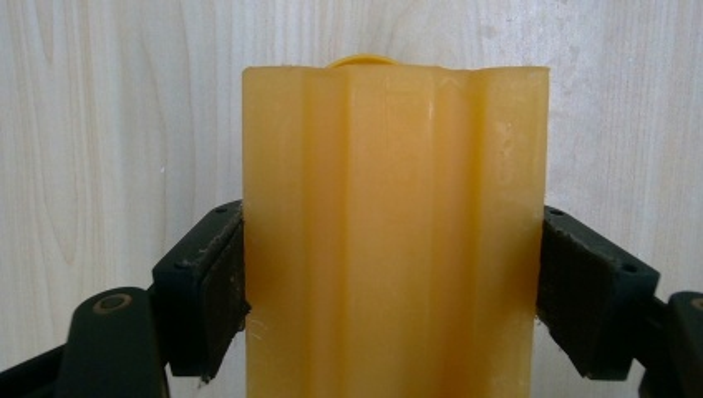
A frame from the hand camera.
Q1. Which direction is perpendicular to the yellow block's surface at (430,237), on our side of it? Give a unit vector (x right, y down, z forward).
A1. x=0.06, y=0.14, z=-0.99

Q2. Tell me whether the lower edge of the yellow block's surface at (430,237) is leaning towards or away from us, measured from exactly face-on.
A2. Away.

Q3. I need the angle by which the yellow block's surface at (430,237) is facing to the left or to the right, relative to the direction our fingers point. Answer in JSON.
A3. {"direction": "right", "degrees": 4}

